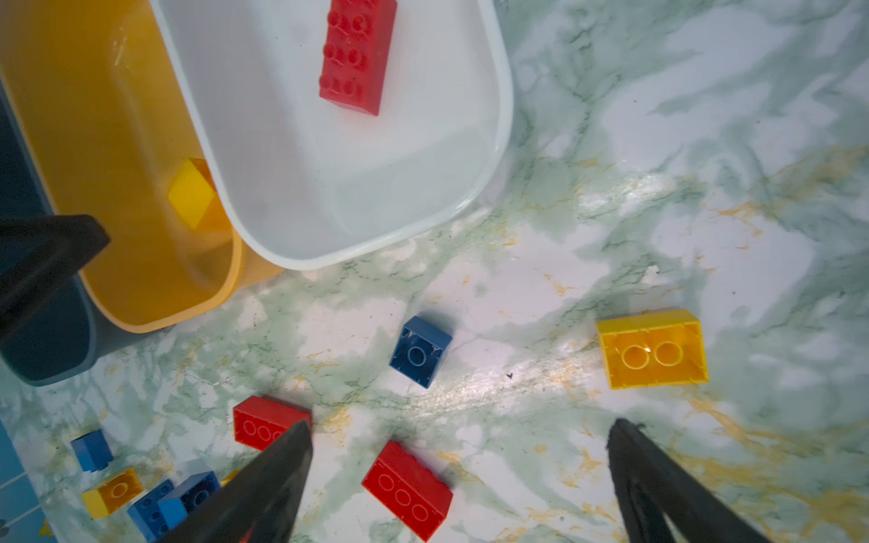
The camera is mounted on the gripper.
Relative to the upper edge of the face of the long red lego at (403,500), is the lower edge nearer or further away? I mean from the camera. Further away.
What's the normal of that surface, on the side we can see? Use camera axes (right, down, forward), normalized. x=-0.29, y=0.10, z=-0.95
